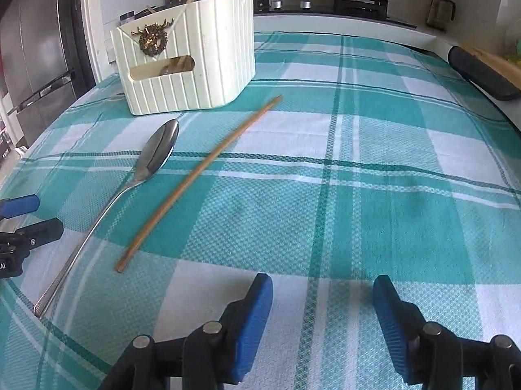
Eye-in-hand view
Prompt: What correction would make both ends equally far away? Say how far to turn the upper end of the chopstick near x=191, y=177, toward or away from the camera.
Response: Turn it toward the camera by 34°

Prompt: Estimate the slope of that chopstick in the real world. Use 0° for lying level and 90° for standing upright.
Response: 0°

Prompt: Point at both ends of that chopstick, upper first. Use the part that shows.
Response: x=281, y=95 and x=116, y=271

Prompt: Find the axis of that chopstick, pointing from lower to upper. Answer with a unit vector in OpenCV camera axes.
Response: (0.49, -0.67, 0.56)

